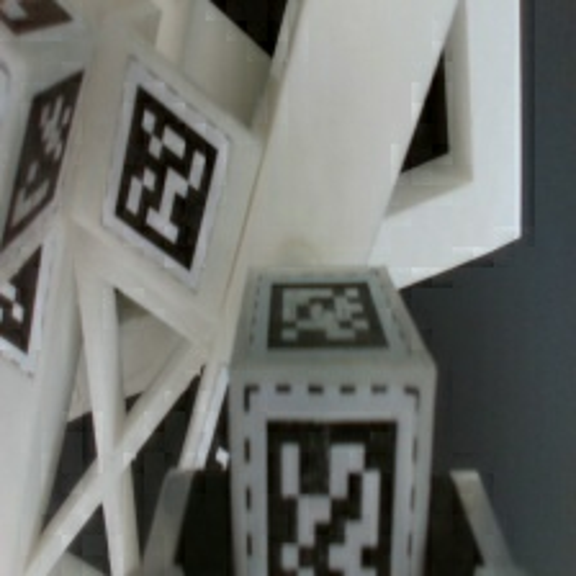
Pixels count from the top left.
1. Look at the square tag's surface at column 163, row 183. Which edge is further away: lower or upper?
Lower
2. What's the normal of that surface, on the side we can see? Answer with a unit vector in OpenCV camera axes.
[0.00, 0.39, -0.92]
